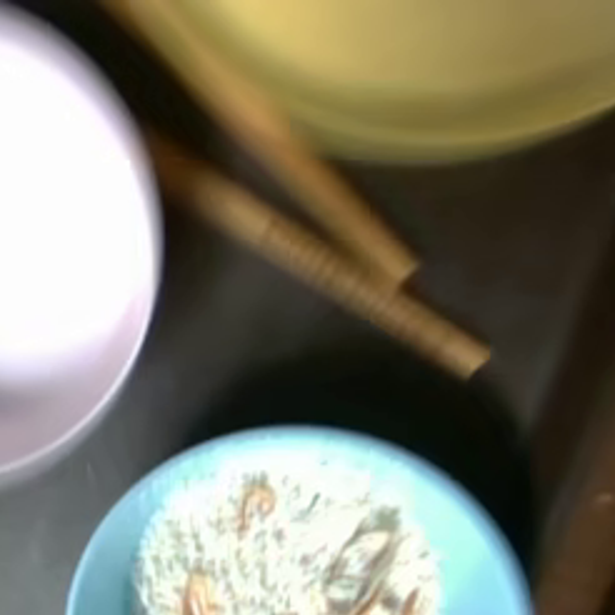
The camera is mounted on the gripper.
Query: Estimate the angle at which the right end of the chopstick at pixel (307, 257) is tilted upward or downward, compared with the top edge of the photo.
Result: 32° down.
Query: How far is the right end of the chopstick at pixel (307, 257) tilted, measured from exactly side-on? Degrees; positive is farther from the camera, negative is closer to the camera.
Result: 1
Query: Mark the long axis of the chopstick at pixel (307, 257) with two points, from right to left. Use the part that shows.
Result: (481, 368) and (139, 150)
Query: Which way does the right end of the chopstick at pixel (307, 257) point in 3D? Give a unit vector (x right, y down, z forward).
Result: x=0.84, y=0.55, z=0.04
